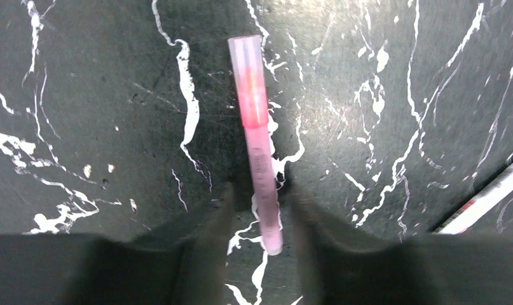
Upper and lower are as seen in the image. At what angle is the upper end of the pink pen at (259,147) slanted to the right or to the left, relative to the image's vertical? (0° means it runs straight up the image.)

8 degrees to the left

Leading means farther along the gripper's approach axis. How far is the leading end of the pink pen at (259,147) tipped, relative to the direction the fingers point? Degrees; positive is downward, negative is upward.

-66

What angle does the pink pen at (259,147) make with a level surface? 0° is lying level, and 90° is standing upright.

1 degree

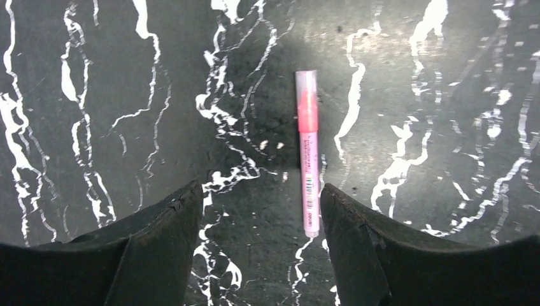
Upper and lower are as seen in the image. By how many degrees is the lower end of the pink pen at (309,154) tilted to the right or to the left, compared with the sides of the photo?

2 degrees to the right

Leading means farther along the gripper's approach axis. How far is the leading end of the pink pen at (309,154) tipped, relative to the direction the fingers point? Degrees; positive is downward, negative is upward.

-59

